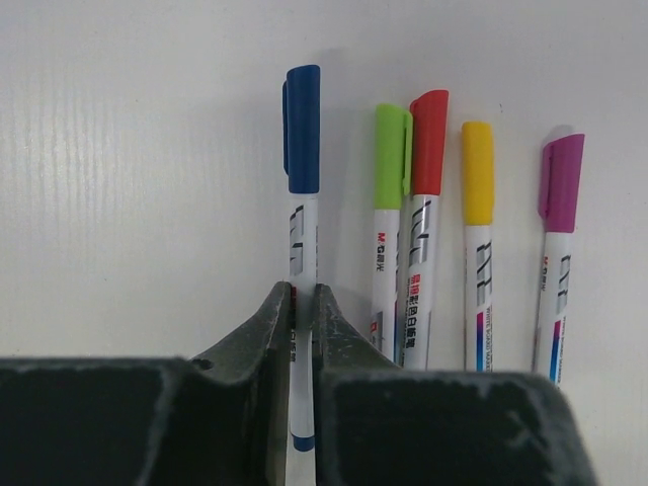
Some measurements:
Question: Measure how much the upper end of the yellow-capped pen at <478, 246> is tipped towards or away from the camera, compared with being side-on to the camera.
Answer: towards the camera by 3°

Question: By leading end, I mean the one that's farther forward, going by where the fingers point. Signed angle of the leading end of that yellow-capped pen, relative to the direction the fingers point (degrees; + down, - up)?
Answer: -43

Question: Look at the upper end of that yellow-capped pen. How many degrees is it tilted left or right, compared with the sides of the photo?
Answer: 0°

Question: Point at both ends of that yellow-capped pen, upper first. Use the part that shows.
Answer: <478, 121> and <478, 371>

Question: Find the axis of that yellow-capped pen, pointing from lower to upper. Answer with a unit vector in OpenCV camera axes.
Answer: x=-0.02, y=-1.00, z=-0.04

